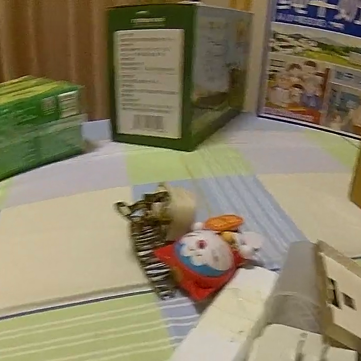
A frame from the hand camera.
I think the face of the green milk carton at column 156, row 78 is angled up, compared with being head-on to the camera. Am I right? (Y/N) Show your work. Normal (right, down, forward): x=-0.38, y=0.38, z=-0.84
Result: N
